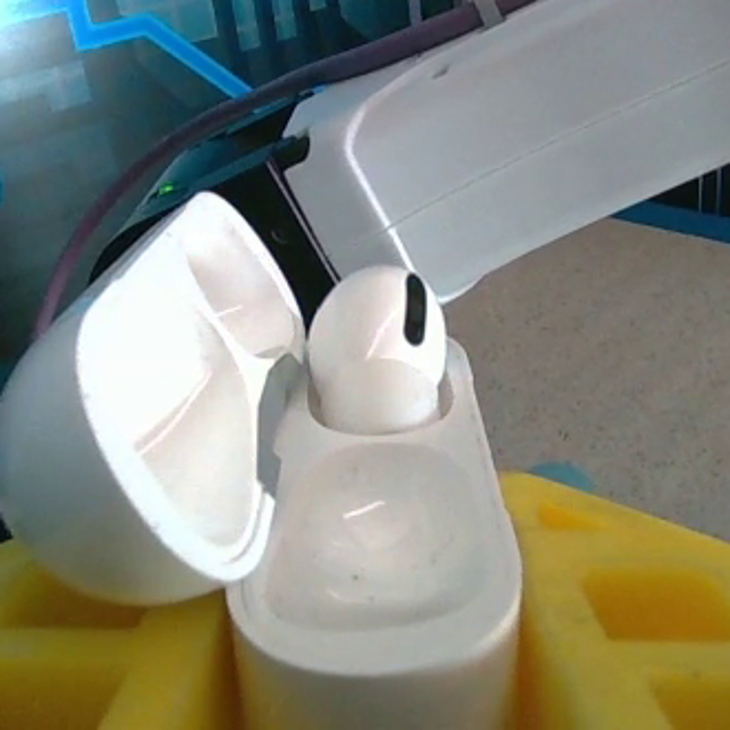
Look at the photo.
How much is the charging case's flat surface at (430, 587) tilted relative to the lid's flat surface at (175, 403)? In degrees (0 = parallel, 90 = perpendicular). 63 degrees.
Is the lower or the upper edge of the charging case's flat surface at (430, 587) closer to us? Lower.
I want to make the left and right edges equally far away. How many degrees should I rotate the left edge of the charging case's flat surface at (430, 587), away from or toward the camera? 0 degrees.
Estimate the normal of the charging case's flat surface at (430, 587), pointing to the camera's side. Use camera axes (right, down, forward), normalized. (-0.03, -0.88, -0.48)
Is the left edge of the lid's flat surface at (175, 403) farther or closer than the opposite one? Closer.
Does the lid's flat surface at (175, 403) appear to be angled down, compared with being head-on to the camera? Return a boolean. False
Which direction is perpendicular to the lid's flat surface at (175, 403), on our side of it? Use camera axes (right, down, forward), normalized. (0.87, -0.43, -0.22)
